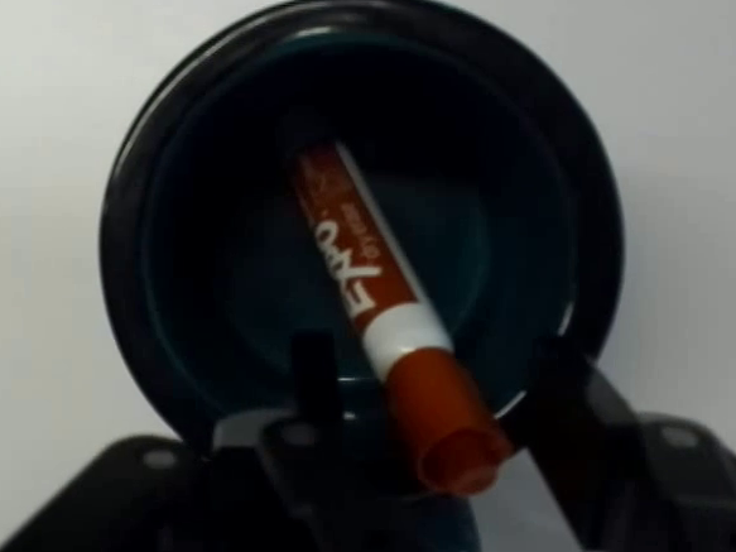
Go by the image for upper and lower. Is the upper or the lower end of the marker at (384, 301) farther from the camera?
upper
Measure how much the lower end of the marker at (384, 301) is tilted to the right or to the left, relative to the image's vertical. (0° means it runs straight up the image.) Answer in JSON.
{"direction": "right", "degrees": 25}
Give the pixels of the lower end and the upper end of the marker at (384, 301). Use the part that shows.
(475, 493) and (296, 114)
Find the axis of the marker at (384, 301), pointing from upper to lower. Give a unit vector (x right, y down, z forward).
(0.30, 0.65, -0.69)
